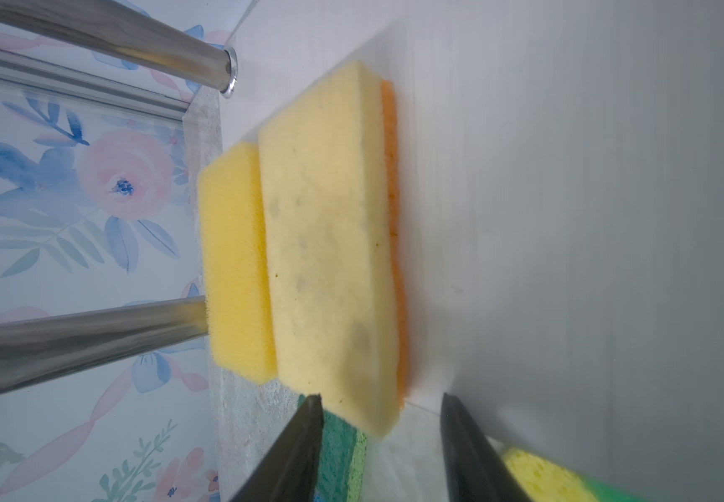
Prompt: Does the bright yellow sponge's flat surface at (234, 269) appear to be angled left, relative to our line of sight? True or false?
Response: true

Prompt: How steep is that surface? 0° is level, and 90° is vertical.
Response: 6 degrees

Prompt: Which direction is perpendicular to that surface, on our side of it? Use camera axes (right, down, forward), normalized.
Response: x=-0.65, y=0.05, z=-0.76

